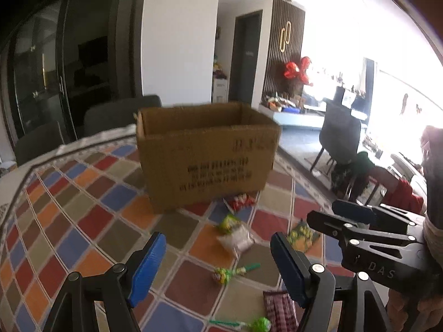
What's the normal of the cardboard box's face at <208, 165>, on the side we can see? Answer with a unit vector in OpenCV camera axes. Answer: x=0.35, y=0.58, z=-0.74
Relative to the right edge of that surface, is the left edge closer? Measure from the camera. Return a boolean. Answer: True
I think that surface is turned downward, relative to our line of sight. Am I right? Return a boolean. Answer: True
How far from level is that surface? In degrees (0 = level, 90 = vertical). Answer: 88°
